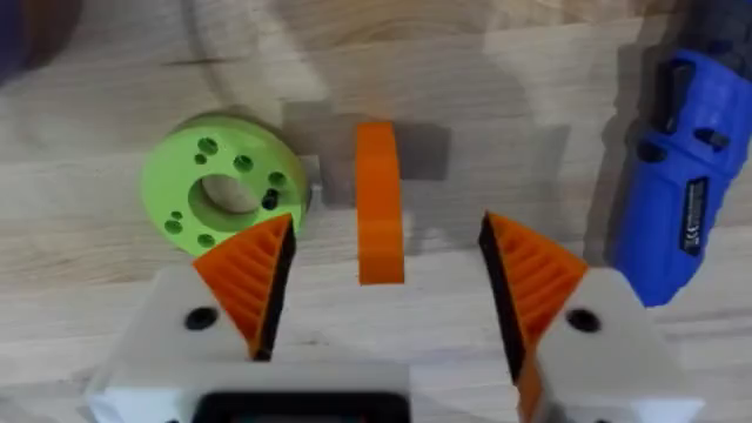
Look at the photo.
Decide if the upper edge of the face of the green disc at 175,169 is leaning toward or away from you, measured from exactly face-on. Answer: toward me
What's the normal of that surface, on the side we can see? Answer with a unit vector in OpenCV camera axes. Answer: [0.02, 0.53, -0.85]
